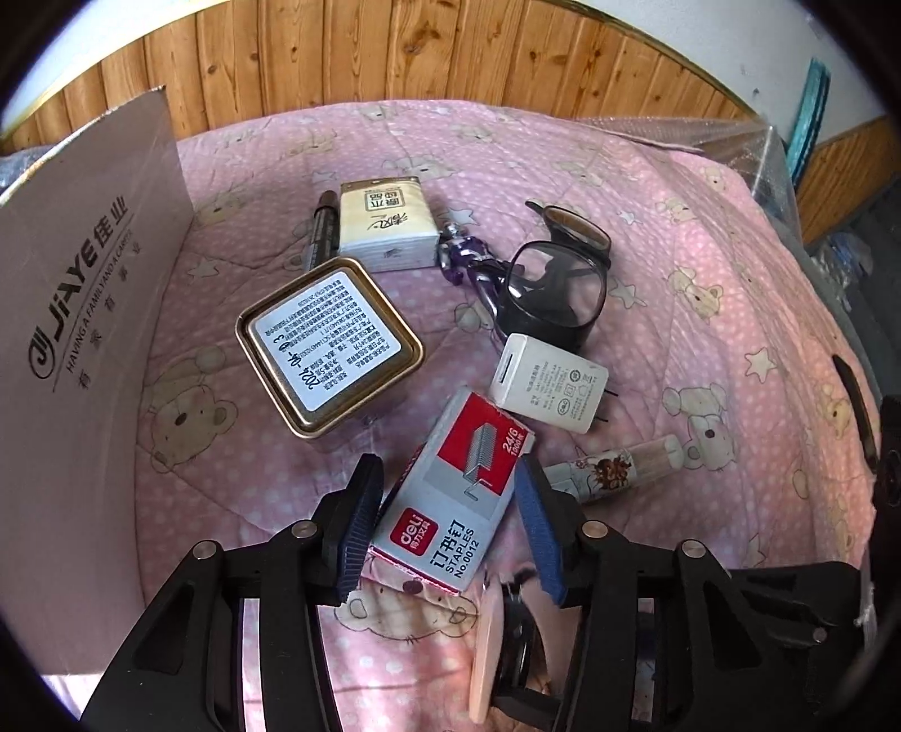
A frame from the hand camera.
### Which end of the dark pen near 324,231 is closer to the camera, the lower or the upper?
The lower end.

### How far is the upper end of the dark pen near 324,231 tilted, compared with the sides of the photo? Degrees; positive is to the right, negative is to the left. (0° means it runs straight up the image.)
11

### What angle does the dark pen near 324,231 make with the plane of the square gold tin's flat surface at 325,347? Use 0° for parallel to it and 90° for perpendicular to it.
22°.

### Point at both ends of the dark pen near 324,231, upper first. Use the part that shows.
332,191 and 317,271

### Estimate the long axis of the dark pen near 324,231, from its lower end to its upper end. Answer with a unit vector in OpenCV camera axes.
x=-0.19, y=-0.77, z=0.60

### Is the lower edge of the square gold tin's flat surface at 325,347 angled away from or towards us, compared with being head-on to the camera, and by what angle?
21° towards us.

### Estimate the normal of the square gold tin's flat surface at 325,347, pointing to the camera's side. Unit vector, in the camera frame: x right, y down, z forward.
x=0.26, y=-0.31, z=-0.91

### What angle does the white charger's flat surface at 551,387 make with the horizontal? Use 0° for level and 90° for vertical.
28°.

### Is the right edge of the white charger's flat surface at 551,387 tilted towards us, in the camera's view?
No.

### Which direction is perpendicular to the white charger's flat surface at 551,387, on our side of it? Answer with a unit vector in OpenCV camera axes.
x=0.13, y=-0.08, z=-0.99

